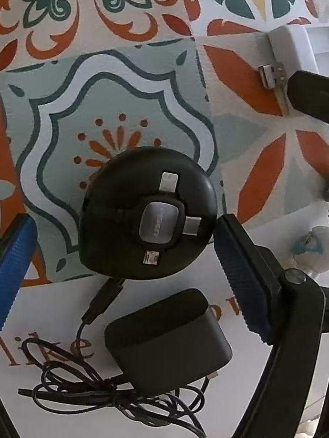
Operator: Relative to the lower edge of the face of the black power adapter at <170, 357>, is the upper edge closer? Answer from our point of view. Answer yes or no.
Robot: Yes
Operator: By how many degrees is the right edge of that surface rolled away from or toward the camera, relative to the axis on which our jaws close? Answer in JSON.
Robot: {"direction": "away", "degrees": 5}
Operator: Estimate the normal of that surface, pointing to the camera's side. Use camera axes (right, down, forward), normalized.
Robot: x=0.23, y=0.22, z=-0.95
